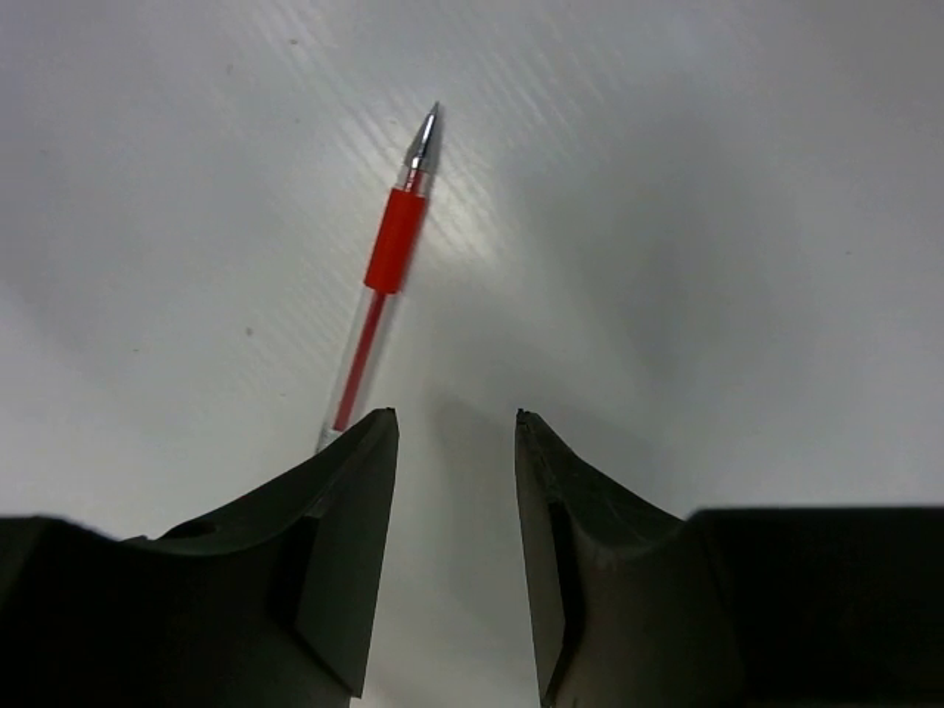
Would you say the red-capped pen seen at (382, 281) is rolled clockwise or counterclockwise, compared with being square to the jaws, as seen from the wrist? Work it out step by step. Ends: upper (437, 102); lower (330, 454)
Axis, lower to upper (right, down, forward): [0.33, -0.89, -0.31]
Fingers: [0.00, -0.76, 0.64]
Result: clockwise
